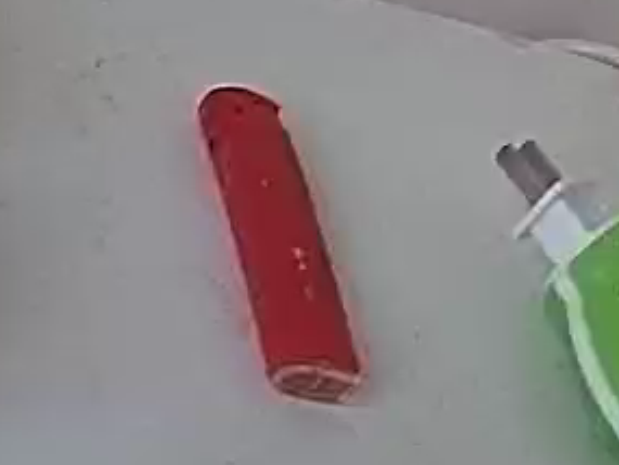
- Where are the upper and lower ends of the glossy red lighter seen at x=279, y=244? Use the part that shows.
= x=228, y=83 and x=320, y=407
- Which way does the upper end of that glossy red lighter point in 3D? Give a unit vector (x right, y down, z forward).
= x=-0.20, y=-0.76, z=0.62
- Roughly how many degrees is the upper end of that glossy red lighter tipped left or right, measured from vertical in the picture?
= 16 deg left
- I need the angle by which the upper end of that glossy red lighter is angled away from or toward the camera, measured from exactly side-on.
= 38 deg away
